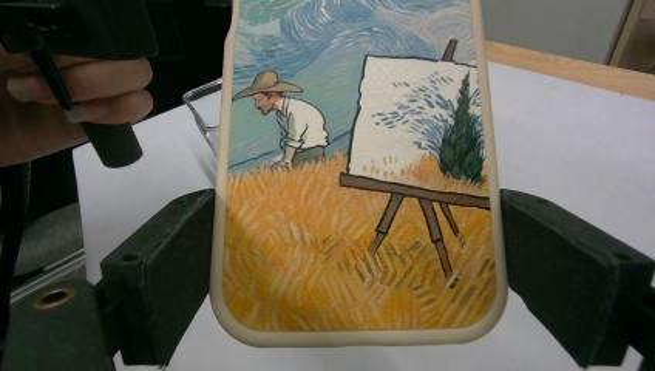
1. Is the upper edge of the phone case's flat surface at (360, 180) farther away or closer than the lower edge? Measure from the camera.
farther away
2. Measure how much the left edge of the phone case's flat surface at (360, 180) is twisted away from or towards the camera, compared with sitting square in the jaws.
away by 2°
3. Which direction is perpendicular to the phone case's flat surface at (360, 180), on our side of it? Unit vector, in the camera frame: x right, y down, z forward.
x=-0.02, y=-0.17, z=-0.99
